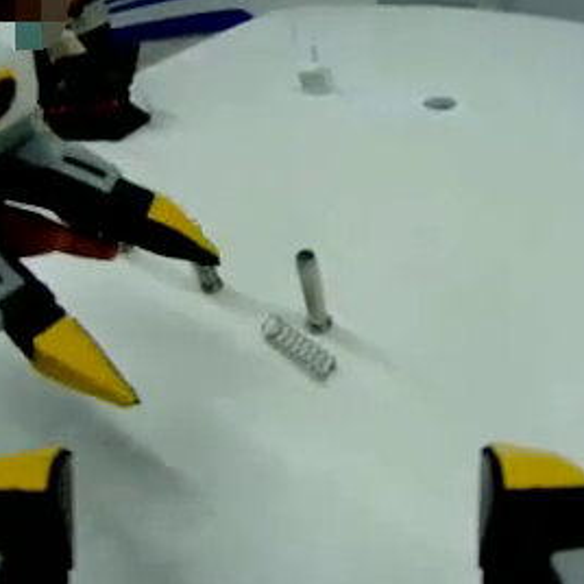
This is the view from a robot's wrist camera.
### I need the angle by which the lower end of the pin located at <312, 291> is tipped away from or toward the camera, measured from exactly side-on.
44 degrees away from the camera

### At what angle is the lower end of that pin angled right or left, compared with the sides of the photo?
12 degrees right

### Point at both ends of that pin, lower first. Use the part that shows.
<321, 333> and <303, 249>

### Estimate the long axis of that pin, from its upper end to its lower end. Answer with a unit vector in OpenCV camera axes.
(0.18, 0.70, 0.69)

